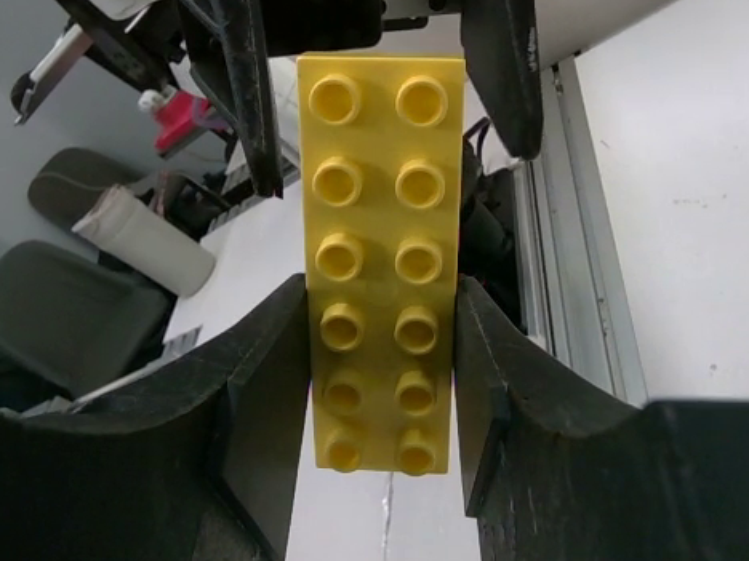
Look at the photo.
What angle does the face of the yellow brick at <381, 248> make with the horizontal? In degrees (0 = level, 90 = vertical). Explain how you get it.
Normal (right, down, forward): (-0.06, 0.38, -0.92)
Up: (-0.64, -0.53, -0.56)
Result: 69 degrees
